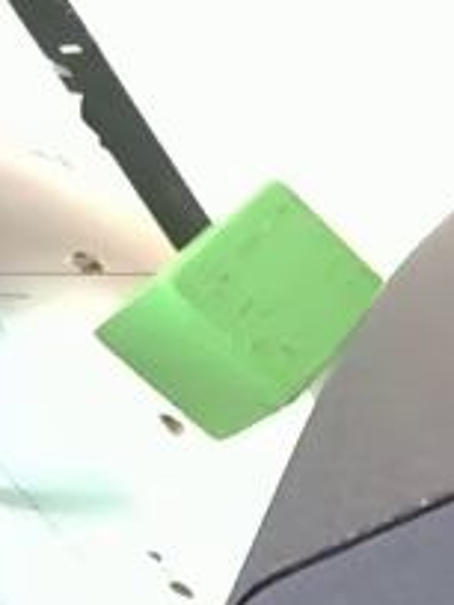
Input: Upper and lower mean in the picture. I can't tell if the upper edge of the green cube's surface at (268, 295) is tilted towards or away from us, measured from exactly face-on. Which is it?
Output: Away
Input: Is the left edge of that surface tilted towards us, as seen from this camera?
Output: Yes
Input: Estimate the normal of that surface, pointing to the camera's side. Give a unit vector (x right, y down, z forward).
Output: (0.39, -0.29, -0.87)
